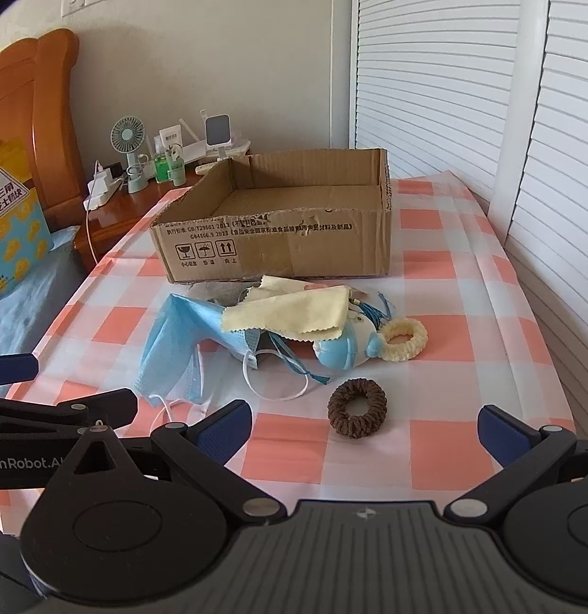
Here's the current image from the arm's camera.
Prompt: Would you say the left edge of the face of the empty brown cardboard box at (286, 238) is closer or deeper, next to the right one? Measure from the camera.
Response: Deeper.

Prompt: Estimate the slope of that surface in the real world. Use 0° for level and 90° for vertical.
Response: 90°.

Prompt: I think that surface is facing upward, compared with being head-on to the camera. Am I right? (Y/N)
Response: N

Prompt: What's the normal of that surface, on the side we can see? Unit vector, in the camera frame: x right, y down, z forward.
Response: [-0.15, 0.65, -0.74]

